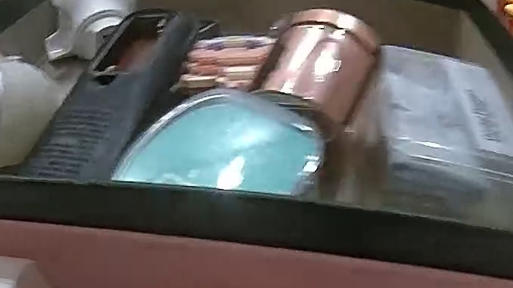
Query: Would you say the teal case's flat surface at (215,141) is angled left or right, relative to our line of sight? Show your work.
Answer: Normal (right, down, forward): (-0.09, -0.72, -0.69)
Result: left
